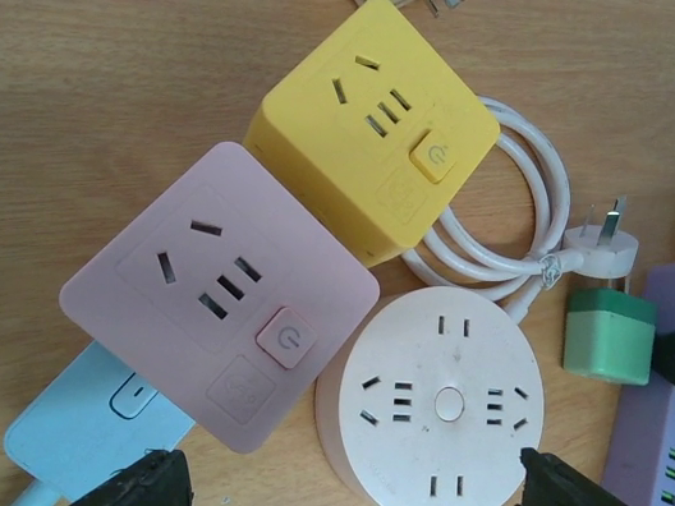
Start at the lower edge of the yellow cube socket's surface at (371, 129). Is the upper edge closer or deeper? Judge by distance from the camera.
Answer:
Deeper.
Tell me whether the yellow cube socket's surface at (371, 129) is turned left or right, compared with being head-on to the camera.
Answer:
Right.
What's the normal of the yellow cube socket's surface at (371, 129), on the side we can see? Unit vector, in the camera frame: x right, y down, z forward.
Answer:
[0.34, -0.21, -0.92]
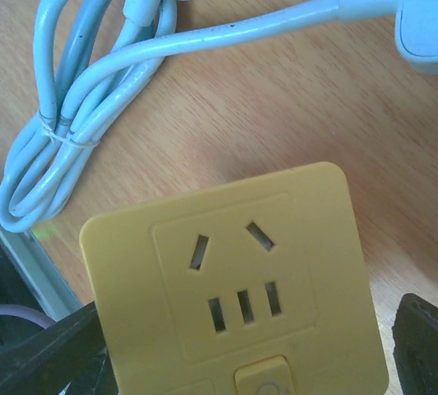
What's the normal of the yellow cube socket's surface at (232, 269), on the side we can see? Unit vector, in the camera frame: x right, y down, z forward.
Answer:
[-0.01, -0.03, -1.00]
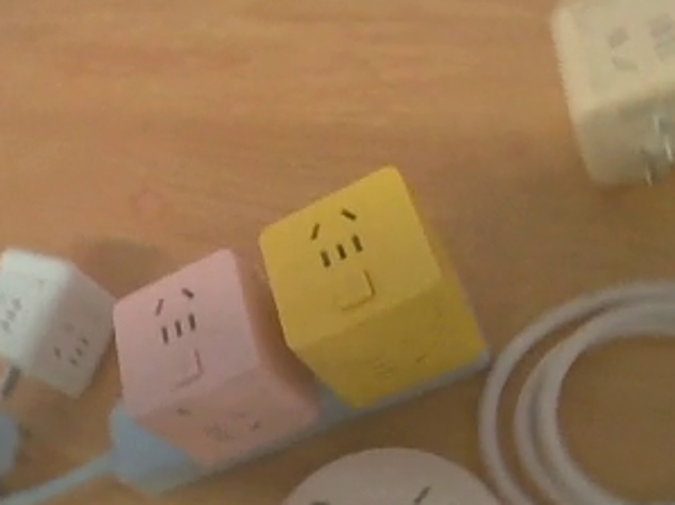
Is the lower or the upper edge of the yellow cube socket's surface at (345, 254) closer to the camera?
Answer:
The lower edge.
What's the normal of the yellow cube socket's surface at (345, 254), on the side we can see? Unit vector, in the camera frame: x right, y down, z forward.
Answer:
[-0.38, -0.51, -0.77]
